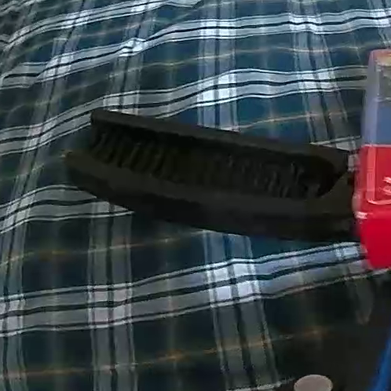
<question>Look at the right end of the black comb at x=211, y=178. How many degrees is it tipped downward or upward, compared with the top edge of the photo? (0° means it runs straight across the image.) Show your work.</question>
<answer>Ends: right x=359, y=207; left x=67, y=146
Result: downward by 12°</answer>
